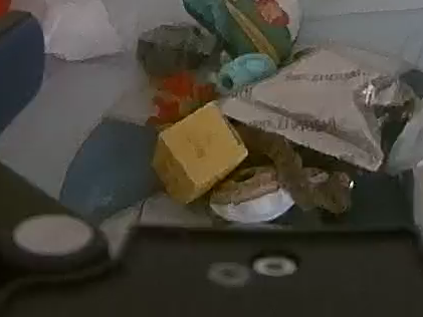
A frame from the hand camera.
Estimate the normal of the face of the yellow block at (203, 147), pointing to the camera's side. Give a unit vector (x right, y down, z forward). (0.09, -0.14, -0.99)
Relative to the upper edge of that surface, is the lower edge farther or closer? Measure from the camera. Closer.
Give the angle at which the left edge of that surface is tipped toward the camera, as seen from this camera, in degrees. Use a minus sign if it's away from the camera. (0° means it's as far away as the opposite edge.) 5
